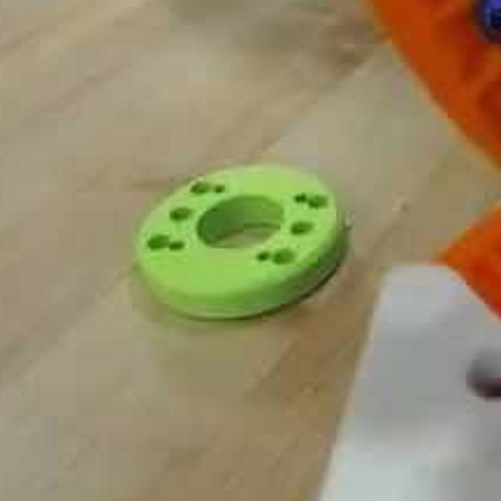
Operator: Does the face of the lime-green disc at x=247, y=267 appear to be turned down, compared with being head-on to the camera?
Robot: nope
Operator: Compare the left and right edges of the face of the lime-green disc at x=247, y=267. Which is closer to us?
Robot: the right edge
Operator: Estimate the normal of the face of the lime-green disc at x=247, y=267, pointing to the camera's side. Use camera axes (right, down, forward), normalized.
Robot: [-0.21, -0.73, -0.65]
